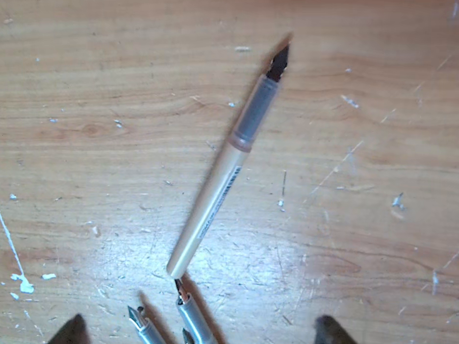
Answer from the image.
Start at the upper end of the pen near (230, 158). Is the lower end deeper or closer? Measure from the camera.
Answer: Deeper
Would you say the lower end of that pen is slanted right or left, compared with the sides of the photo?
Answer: Left
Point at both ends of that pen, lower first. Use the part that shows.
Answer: (171, 276) and (290, 39)
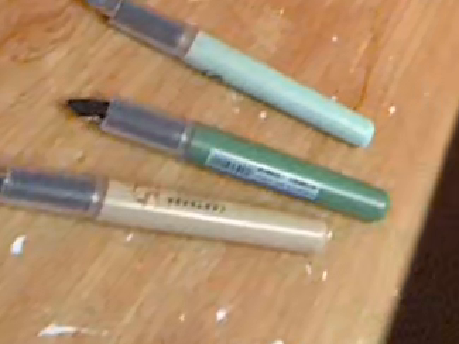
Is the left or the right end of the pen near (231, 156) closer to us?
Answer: The left end
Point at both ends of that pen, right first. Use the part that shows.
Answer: (387, 209) and (68, 101)
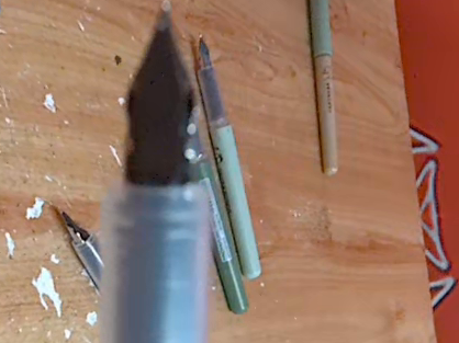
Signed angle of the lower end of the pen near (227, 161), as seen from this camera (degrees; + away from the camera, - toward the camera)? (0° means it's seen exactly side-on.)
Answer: -1
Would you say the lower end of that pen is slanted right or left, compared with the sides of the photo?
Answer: Right
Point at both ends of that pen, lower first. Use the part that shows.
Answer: (254, 279) and (198, 39)
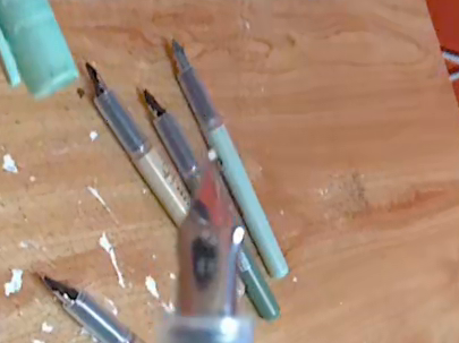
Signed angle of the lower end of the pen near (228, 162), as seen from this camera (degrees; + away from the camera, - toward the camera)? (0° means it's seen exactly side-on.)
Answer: -1
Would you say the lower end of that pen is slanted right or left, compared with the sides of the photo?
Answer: Right
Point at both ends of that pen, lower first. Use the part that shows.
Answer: (283, 277) and (171, 40)
